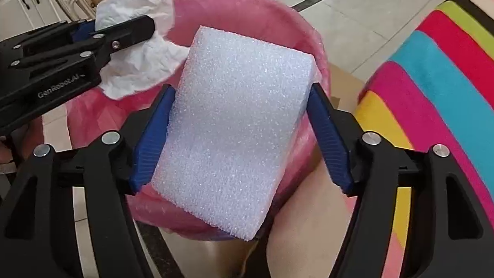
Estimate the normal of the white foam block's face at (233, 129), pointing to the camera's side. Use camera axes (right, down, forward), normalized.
(-0.23, 0.13, -0.97)
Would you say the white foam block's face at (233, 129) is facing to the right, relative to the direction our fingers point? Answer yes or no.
no
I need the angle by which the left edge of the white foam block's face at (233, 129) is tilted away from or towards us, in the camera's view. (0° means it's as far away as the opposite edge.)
16° away
